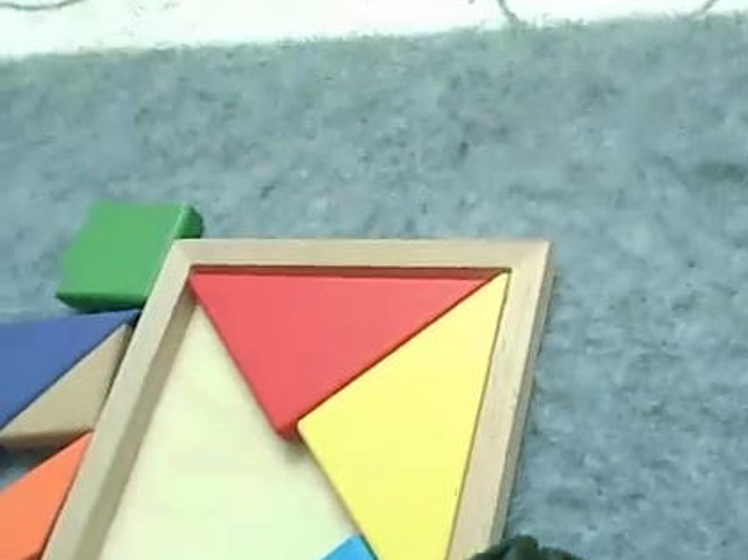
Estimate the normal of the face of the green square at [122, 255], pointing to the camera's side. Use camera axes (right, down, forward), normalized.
[-0.39, -0.53, -0.75]
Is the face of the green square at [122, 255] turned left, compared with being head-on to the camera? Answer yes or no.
yes
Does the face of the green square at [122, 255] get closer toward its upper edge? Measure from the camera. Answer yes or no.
no
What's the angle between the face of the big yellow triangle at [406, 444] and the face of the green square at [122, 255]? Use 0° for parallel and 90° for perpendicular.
1 degree
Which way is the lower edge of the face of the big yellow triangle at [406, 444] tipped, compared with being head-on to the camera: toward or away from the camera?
toward
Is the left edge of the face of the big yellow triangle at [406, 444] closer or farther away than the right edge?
farther away
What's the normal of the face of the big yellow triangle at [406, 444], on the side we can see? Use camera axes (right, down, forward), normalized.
[-0.41, -0.54, -0.74]
